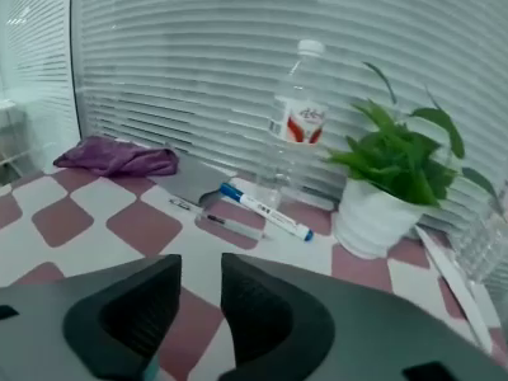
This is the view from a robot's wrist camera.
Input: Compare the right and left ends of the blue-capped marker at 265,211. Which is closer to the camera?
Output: right
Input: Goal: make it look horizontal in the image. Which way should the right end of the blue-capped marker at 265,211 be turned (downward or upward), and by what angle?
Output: turn it 30° up
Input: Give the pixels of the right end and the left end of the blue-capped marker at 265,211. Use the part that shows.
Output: 312,238 and 221,186
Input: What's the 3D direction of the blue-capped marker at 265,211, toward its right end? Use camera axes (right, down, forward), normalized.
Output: [0.83, 0.44, -0.33]
